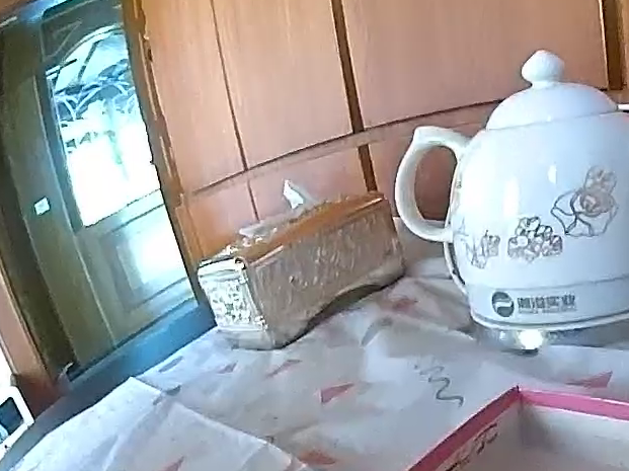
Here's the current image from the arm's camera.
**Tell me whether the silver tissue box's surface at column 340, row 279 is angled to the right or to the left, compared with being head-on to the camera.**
Right.

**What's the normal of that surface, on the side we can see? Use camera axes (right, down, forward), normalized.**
[0.49, -0.04, -0.87]

